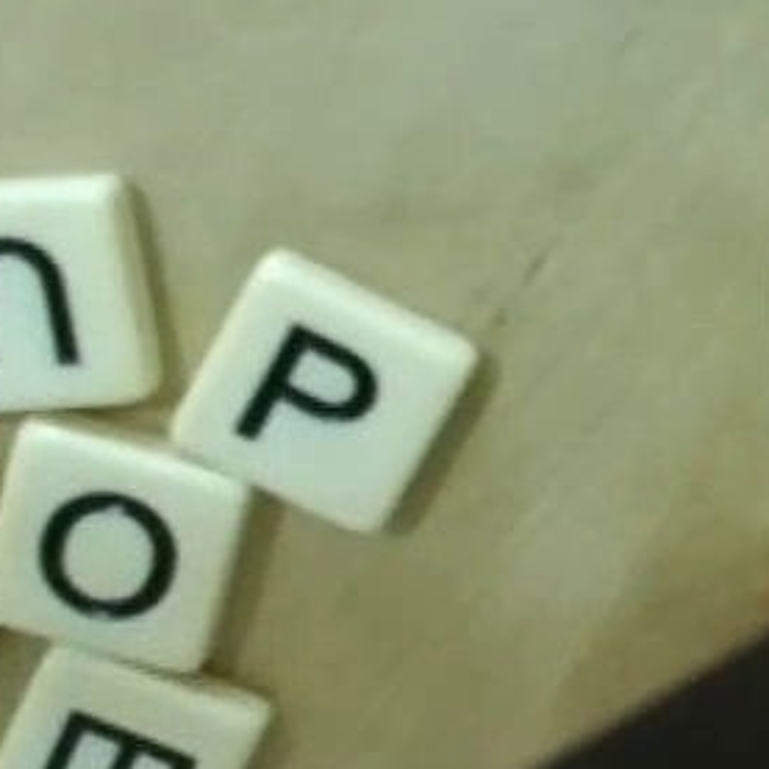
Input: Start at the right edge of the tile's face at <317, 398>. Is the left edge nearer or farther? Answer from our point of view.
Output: Farther
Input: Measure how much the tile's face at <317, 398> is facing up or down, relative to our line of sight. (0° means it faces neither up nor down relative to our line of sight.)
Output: 24° down
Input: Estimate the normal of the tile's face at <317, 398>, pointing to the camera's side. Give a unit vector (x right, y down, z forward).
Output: [-0.28, 0.38, -0.88]
